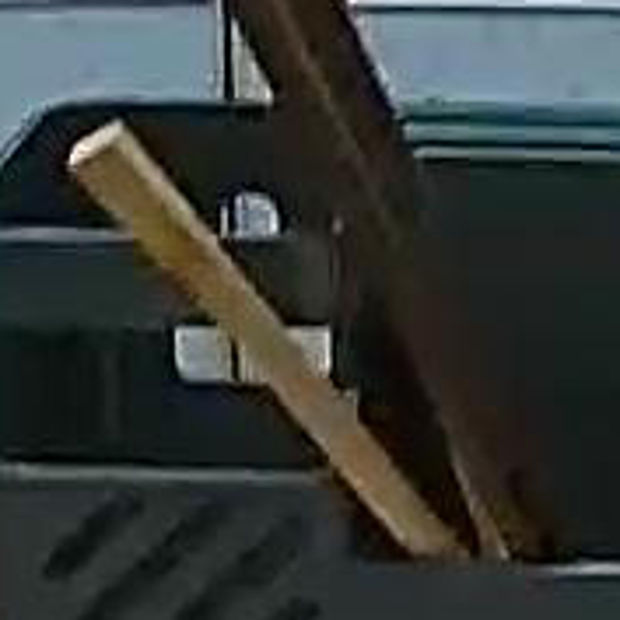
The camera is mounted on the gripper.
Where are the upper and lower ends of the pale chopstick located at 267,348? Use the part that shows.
85,132 and 447,566
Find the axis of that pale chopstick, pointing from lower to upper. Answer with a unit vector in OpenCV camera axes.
x=-0.56, y=-0.69, z=-0.46
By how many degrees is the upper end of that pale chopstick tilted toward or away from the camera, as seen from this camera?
28 degrees toward the camera.
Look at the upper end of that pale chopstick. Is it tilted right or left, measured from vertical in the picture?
Left.
